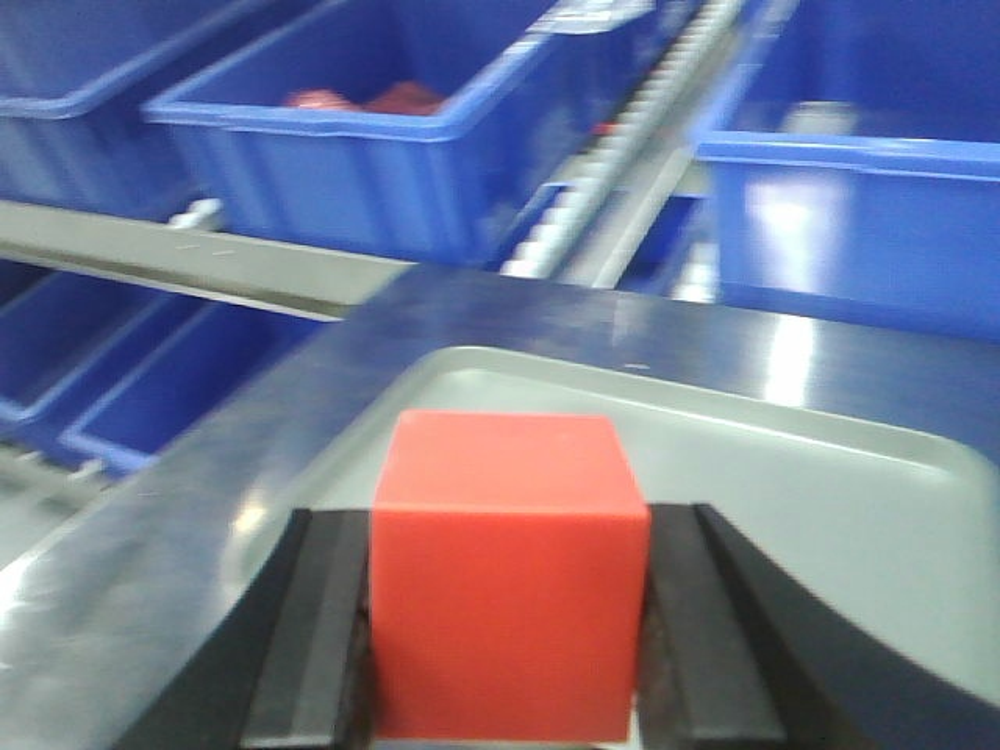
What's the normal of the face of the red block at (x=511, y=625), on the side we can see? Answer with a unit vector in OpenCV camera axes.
[0.08, 0.42, -0.90]

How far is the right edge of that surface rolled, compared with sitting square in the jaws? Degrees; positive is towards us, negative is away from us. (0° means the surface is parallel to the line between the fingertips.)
-4

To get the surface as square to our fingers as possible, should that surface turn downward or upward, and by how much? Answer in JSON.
{"turn": "up", "degrees": 2}

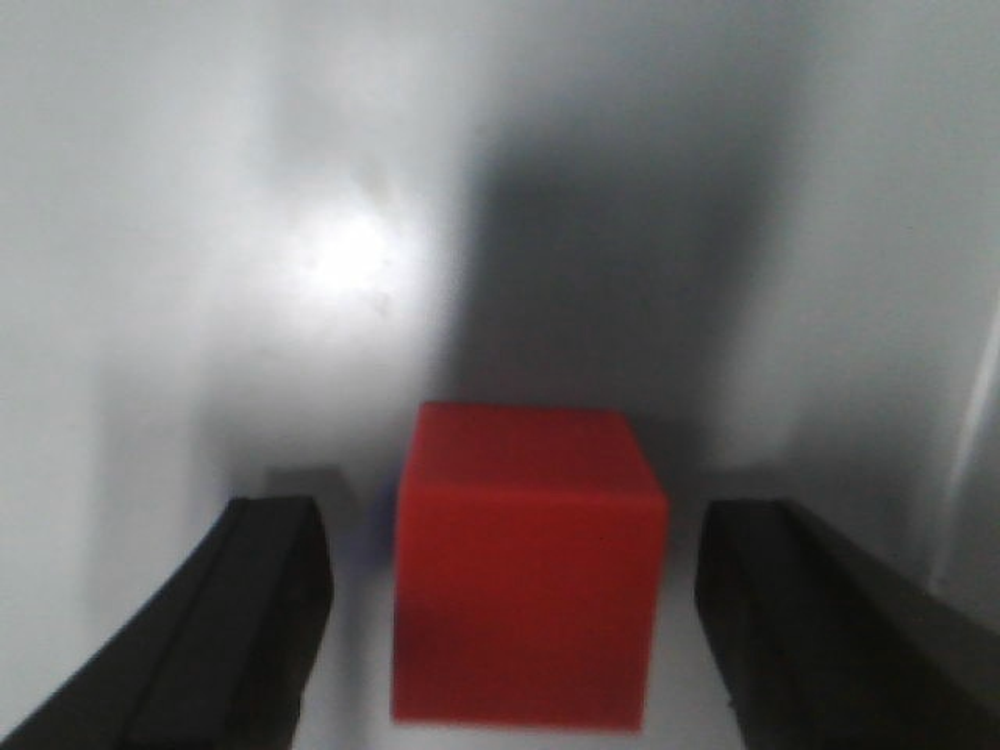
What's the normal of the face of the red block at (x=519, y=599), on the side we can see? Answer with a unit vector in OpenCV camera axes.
[-0.01, 0.22, -0.98]

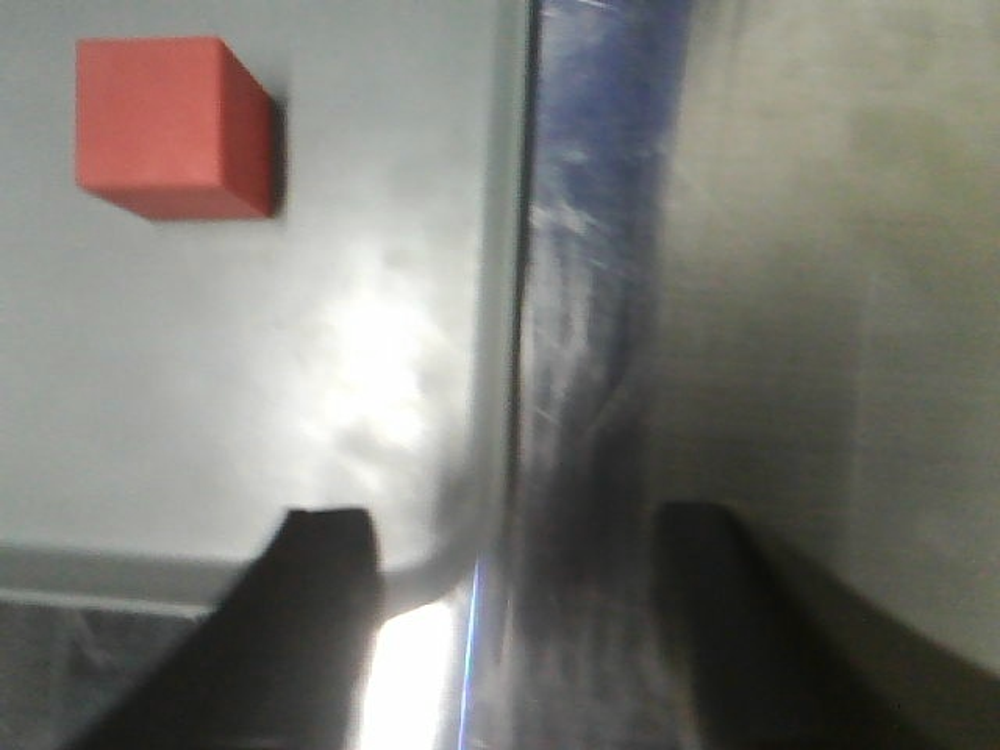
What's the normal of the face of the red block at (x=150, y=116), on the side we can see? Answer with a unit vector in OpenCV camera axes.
[-0.05, -0.07, -1.00]

